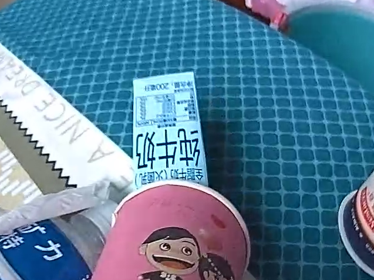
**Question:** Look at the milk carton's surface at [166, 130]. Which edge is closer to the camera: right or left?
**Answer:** Right

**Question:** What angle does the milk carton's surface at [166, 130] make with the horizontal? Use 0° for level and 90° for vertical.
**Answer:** 1 degree

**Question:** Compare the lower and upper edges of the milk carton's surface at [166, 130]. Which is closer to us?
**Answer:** Lower

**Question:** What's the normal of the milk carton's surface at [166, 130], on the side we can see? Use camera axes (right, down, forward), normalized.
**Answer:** (-0.10, -0.60, -0.79)

